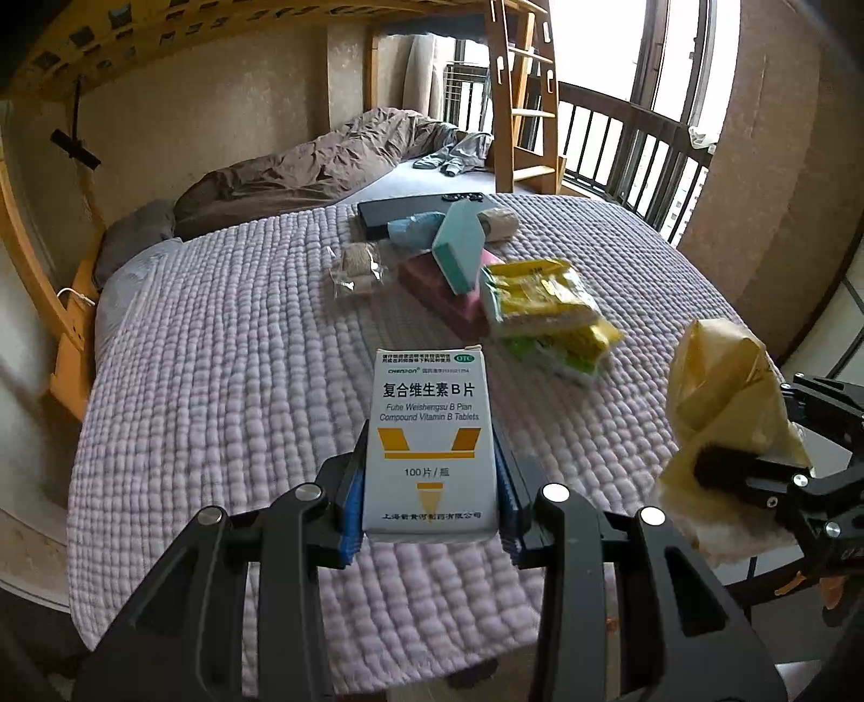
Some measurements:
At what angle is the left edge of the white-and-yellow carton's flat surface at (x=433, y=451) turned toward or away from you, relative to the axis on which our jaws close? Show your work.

Normal (right, down, forward): (0.01, -0.59, -0.81)
Line between the fingertips: (1.00, 0.01, 0.02)
Result: 1° away from me

